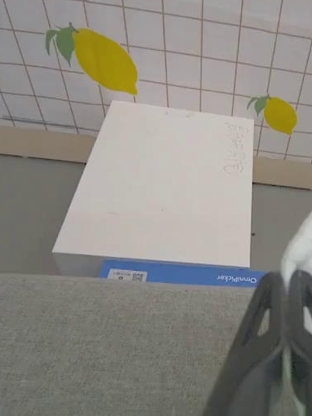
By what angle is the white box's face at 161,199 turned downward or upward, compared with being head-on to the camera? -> 43° up
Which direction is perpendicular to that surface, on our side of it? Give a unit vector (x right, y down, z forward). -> (-0.07, -0.66, -0.75)
